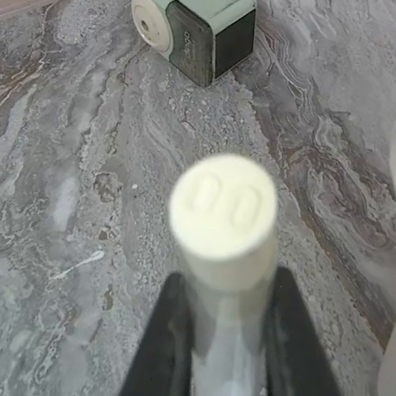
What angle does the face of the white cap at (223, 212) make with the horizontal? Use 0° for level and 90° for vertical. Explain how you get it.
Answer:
Normal (right, down, forward): (-0.02, -0.35, -0.94)
Up: (-0.04, -0.51, -0.86)
Result: 10°
